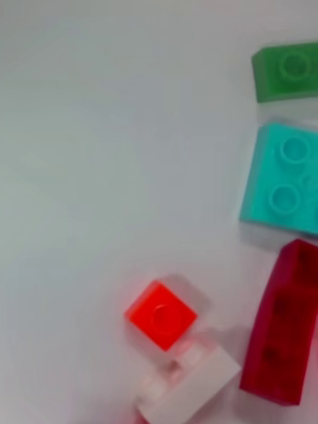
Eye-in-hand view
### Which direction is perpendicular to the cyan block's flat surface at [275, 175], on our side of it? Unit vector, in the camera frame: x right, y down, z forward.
x=0.21, y=-0.05, z=-0.98

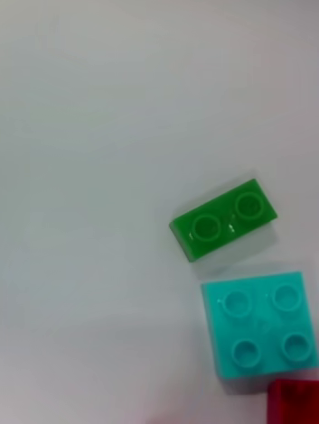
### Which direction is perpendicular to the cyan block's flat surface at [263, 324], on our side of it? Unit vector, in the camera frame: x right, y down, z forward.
x=0.12, y=-0.19, z=-0.98

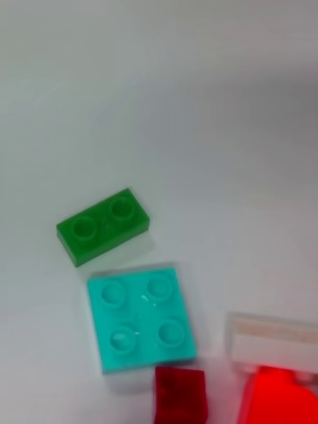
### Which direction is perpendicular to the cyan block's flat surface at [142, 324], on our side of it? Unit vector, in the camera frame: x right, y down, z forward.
x=0.10, y=-0.42, z=-0.90

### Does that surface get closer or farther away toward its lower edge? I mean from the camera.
Closer

